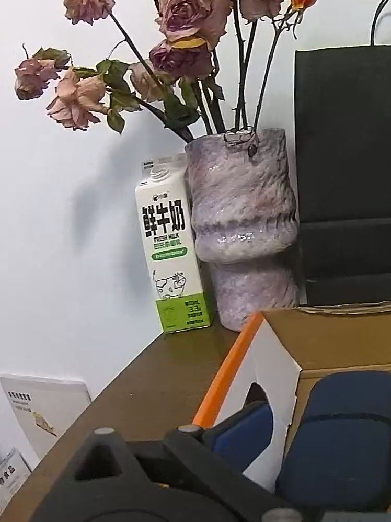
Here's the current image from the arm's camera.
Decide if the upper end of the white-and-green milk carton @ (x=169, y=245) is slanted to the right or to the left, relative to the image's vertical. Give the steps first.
Ends: upper (x=157, y=157); lower (x=188, y=332)
Result: left
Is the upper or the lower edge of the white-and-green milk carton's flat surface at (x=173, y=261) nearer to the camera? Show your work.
Normal (right, down, forward): x=-0.22, y=0.21, z=-0.95
Result: upper
